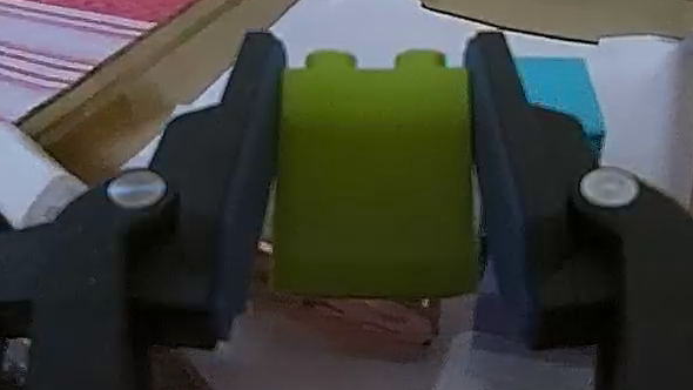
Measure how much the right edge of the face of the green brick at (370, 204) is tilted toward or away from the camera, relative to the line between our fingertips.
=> Toward the camera by 2°
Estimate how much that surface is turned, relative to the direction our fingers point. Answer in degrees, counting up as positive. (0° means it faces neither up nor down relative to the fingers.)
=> 39
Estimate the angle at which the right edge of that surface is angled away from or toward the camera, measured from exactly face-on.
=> Toward the camera by 1°
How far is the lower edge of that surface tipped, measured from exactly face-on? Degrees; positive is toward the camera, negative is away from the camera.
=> -3
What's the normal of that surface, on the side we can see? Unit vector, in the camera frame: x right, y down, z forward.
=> x=-0.05, y=0.04, z=-1.00
